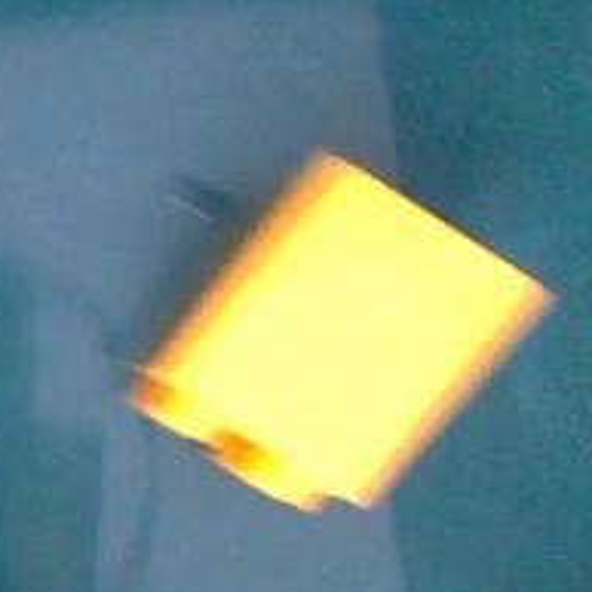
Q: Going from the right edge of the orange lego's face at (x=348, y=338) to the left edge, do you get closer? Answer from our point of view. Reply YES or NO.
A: YES
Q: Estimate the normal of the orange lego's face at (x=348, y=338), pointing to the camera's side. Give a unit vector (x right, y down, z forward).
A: (0.29, -0.03, -0.96)
